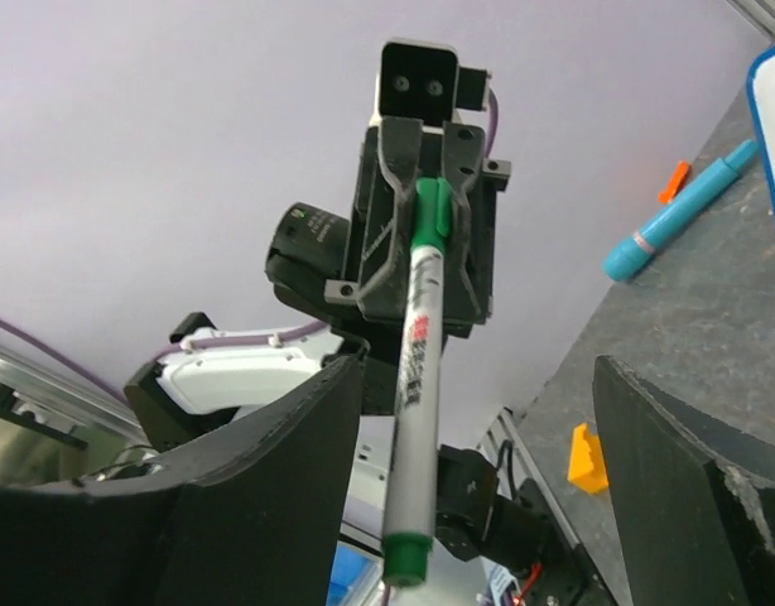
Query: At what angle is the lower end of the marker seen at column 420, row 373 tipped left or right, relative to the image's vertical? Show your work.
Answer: Ends: lower column 406, row 587; upper column 434, row 178
Result: 4 degrees left.
